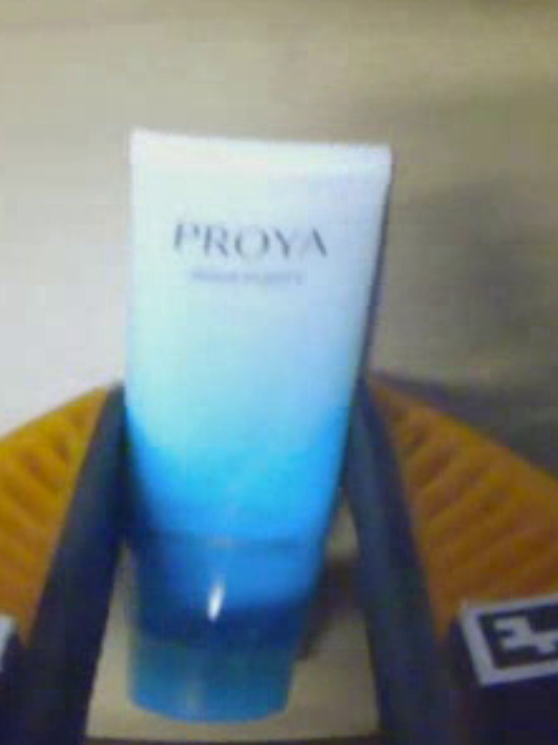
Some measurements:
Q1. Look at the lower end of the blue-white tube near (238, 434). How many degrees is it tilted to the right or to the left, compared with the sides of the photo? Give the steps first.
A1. Ends: lower (219, 720); upper (257, 139)
Result: left by 4 degrees

